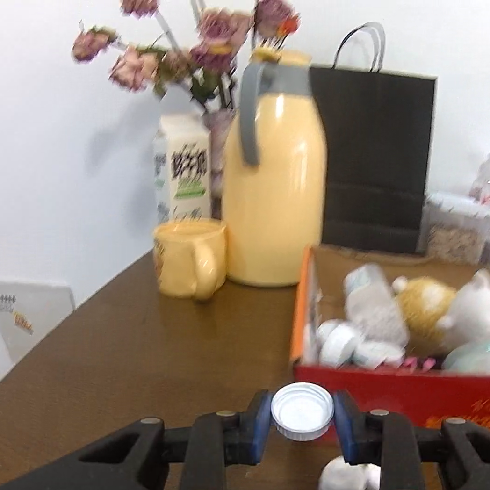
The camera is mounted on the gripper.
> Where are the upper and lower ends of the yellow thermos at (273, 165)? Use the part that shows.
(282, 46) and (267, 286)
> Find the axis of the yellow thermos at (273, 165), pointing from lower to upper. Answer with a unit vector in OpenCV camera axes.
(0.02, -0.97, -0.25)
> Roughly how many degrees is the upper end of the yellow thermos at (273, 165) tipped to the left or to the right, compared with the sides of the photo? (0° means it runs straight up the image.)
4 deg right
